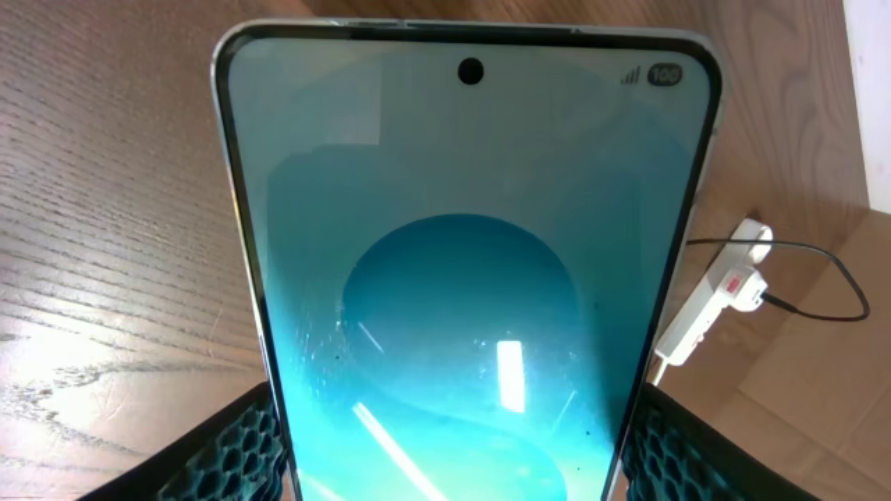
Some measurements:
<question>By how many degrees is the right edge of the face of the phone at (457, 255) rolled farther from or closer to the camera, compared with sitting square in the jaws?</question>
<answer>0°</answer>
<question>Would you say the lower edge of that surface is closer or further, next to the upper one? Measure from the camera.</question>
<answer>further</answer>
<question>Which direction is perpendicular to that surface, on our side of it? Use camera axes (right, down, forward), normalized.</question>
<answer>[-0.01, 0.40, -0.92]</answer>
